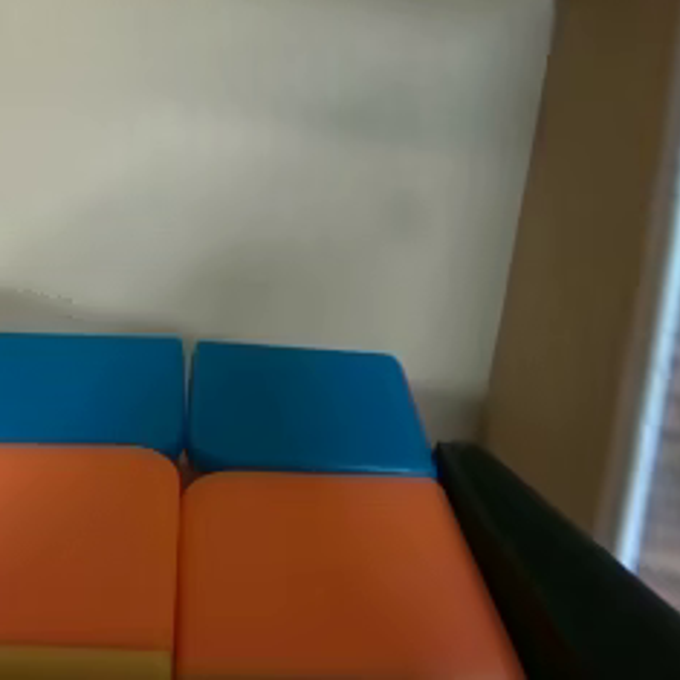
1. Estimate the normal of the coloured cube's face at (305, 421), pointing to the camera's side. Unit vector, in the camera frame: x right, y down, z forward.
(0.09, -0.85, -0.52)
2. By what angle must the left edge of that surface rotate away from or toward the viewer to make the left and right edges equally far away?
turn it 8 deg away from the viewer
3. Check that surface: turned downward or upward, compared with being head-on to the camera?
up
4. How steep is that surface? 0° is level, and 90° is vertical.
62 deg
